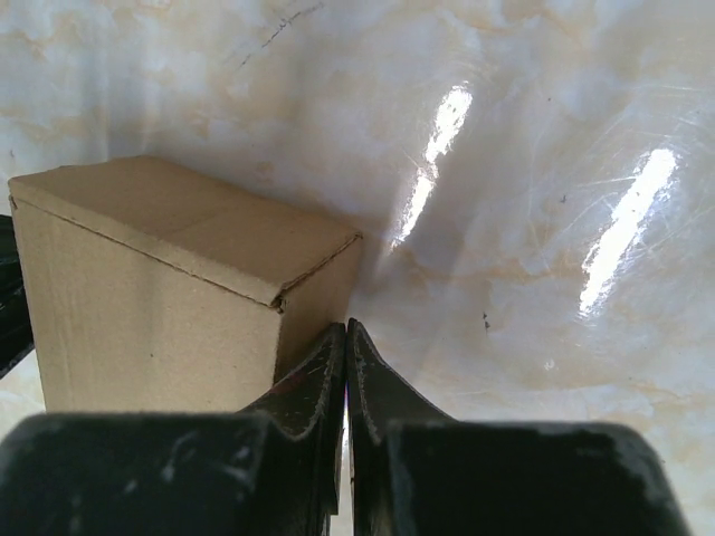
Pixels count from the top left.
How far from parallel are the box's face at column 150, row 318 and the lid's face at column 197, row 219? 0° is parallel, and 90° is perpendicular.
89 degrees
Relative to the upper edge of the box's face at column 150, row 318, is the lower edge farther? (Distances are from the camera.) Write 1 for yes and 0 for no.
1
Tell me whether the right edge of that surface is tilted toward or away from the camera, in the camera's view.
toward
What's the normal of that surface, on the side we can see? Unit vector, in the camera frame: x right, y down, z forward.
x=-0.36, y=0.36, z=-0.86
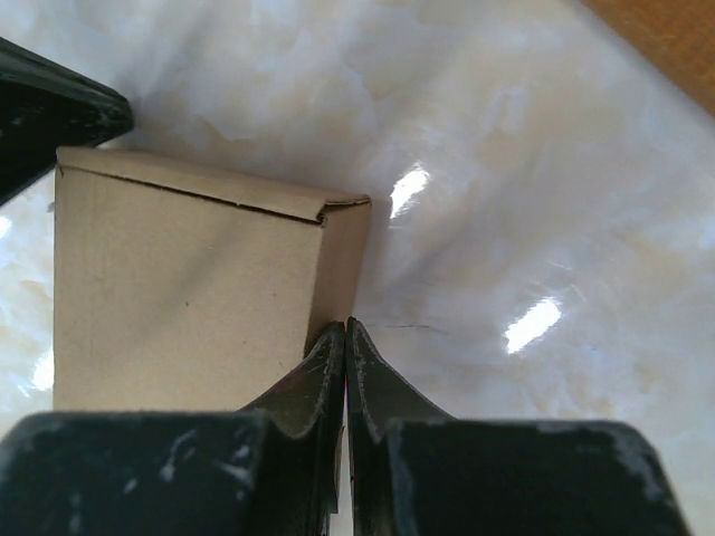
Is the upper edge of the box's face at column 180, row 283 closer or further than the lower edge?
closer
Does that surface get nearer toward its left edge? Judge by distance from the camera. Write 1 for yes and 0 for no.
0
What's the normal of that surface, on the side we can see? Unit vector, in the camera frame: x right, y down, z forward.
x=-0.30, y=0.22, z=-0.93
